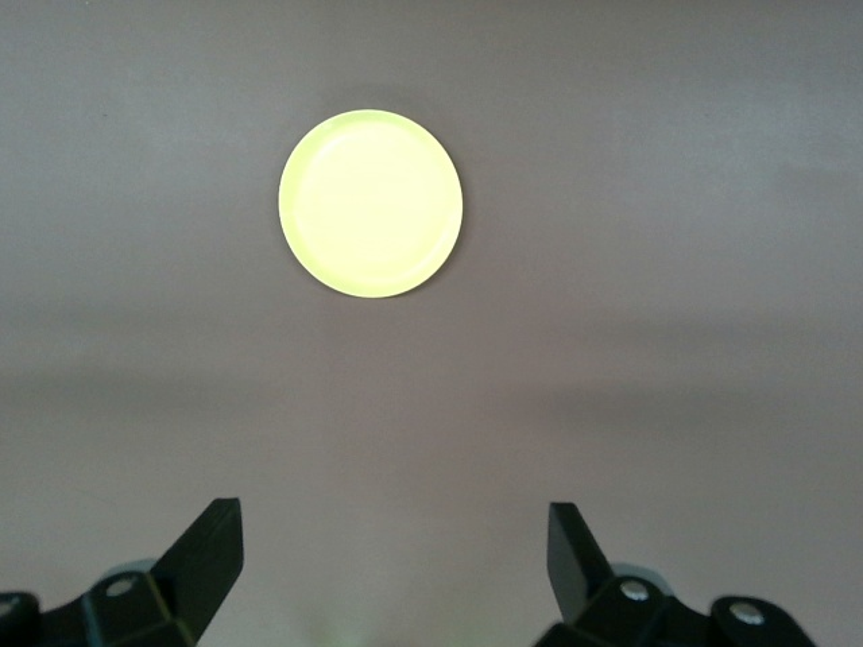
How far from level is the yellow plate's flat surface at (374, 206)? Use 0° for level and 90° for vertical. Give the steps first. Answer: Normal (right, down, forward): [-0.03, 0.22, -0.97]
Up: [-0.02, 0.22, -0.98]
Result: 1°.
